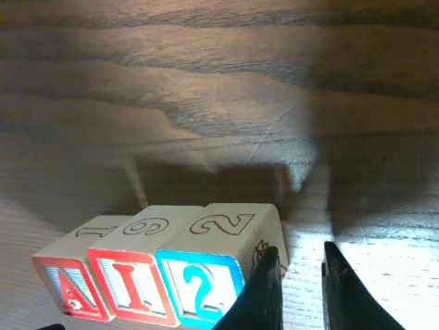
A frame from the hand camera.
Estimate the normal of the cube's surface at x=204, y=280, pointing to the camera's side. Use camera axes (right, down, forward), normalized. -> x=-0.49, y=0.33, z=-0.81
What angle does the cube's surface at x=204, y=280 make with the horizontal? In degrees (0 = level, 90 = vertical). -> 2 deg.
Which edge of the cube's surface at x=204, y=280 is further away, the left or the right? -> The left edge.
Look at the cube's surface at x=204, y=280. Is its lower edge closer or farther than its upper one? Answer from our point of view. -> Farther.
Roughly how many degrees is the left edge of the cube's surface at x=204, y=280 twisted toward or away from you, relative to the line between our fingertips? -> Away from me by 16 deg.
